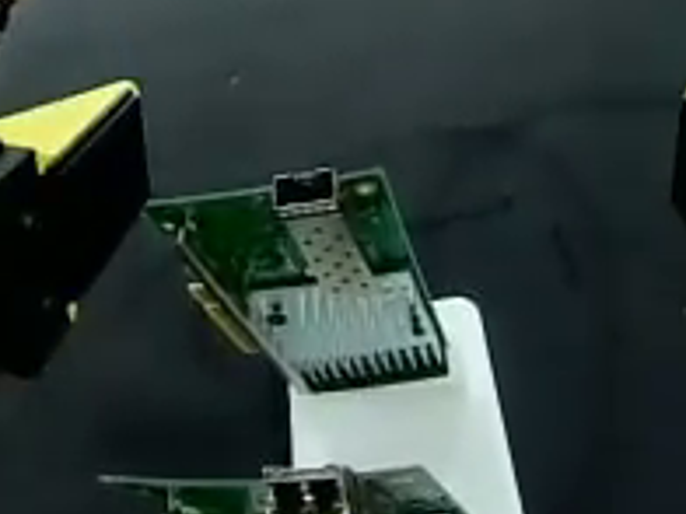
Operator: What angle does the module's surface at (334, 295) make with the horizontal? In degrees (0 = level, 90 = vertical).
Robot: 89°.
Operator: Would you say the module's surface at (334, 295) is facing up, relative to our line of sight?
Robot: No.
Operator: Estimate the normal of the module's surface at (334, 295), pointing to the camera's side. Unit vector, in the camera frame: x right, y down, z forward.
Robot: [0.20, 0.82, -0.54]
